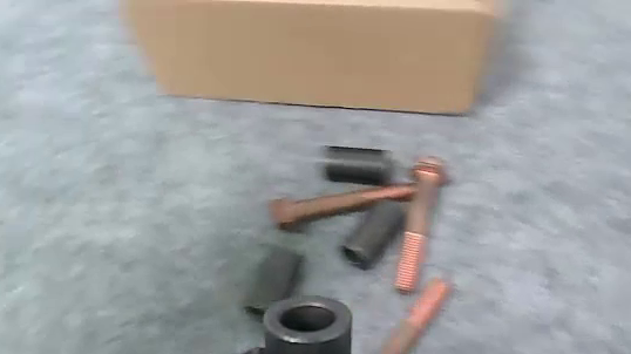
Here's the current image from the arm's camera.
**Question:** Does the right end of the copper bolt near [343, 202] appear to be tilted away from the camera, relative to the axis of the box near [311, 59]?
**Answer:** Yep

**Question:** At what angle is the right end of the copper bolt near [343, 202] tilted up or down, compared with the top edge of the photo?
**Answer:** 12° up

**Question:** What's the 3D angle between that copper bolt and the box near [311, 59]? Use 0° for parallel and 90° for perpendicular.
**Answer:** 26°

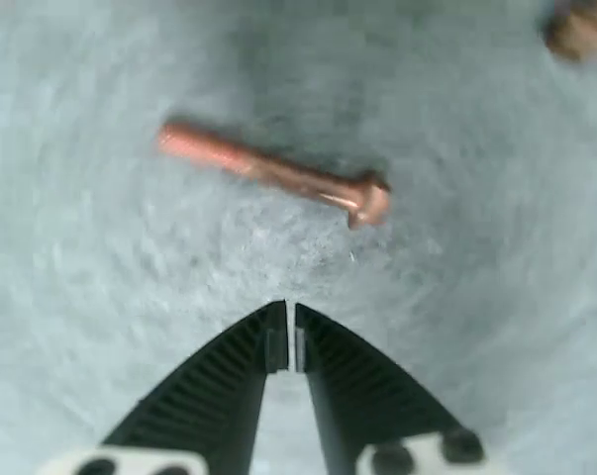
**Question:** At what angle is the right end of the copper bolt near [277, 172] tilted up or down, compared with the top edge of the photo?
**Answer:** 18° down

